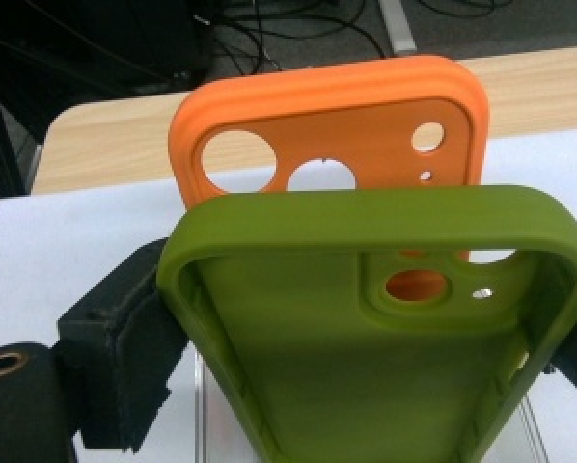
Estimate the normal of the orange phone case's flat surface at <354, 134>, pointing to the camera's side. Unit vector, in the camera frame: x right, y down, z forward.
[-0.01, 0.61, -0.79]
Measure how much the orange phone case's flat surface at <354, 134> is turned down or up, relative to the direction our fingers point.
20 degrees down.
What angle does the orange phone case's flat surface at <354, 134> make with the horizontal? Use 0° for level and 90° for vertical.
66 degrees.
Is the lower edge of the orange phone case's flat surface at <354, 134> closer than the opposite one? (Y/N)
N
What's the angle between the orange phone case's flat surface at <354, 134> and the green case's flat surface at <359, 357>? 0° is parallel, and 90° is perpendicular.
5 degrees.
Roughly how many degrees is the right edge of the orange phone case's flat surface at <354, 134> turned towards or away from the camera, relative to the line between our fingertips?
3 degrees away.
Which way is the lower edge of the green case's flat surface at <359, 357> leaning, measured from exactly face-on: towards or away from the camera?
Away.
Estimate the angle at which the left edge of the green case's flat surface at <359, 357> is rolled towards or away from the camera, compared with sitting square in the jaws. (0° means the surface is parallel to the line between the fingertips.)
1 degree away.
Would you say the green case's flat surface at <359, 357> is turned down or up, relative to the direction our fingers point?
Down.
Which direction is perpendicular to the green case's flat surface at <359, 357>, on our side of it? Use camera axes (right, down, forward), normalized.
[-0.08, 0.64, -0.76]
